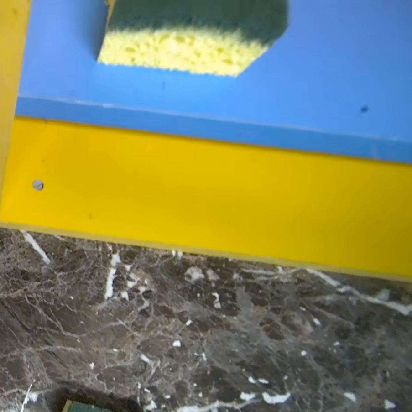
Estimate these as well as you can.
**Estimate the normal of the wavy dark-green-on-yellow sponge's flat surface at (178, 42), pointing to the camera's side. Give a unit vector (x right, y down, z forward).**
x=0.11, y=0.90, z=-0.43

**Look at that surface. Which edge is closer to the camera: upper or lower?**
upper

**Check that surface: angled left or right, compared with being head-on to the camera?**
right

